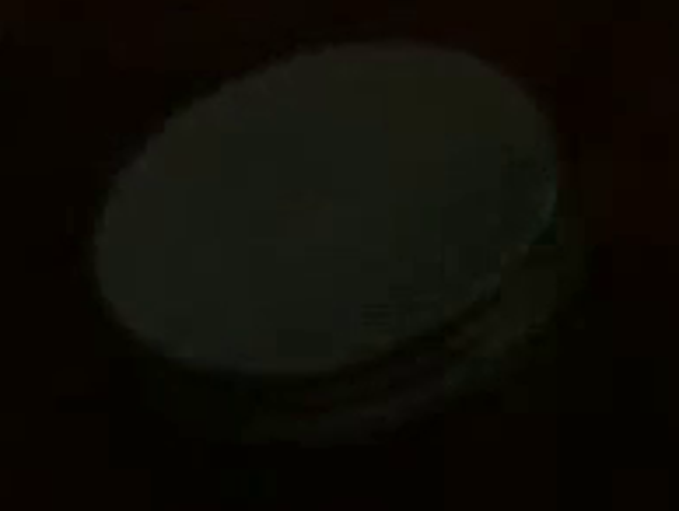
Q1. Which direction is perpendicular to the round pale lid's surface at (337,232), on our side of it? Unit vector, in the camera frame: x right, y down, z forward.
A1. x=-0.24, y=-0.63, z=-0.74

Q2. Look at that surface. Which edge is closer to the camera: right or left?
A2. The right edge.

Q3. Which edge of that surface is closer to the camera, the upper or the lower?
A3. The lower edge.

